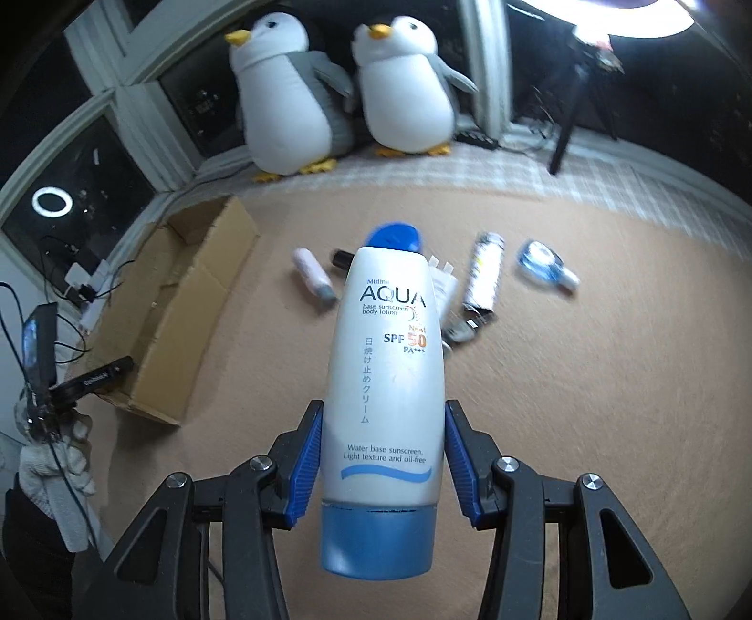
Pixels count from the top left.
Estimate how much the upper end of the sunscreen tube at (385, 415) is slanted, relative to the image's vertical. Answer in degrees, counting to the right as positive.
3

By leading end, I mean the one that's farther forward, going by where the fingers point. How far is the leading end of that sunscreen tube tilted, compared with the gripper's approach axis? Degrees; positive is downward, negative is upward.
-51

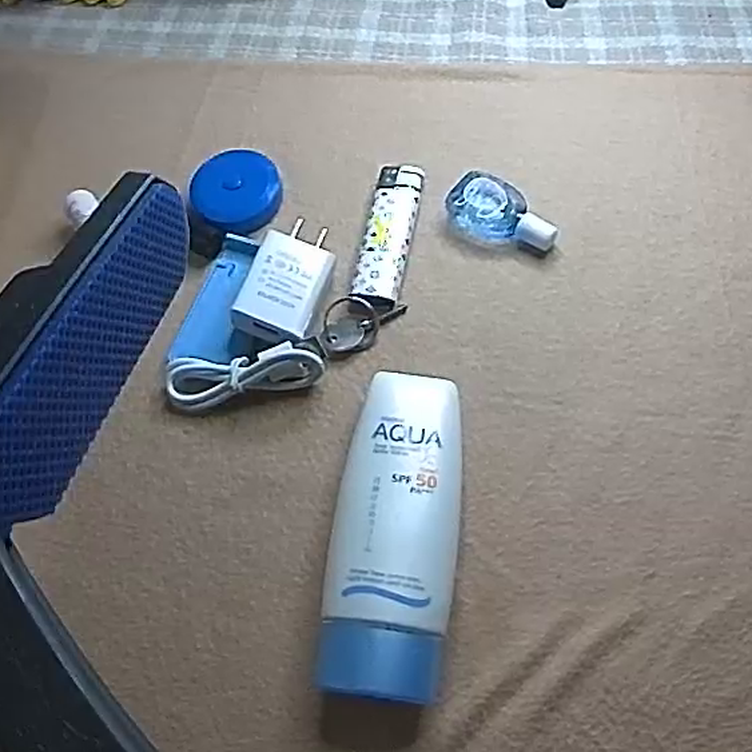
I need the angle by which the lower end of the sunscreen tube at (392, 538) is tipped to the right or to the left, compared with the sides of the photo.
to the left by 8°

